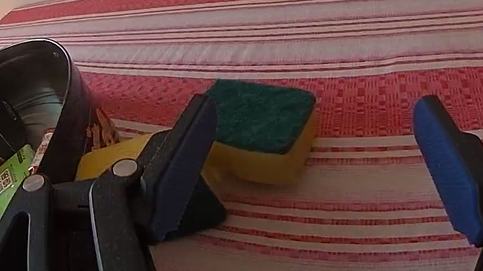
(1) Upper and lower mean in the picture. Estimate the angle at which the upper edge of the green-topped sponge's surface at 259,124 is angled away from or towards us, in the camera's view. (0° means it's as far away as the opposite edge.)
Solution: 42° away from us
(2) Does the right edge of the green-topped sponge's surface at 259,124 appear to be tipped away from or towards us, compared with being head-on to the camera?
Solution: towards us
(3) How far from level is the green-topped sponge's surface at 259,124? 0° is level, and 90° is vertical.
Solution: 2°
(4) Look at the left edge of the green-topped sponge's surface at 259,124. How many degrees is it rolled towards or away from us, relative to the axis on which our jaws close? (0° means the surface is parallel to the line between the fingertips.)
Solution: 8° away from us
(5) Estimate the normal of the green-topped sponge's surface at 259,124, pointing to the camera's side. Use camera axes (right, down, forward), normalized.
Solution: [-0.27, -0.62, -0.74]
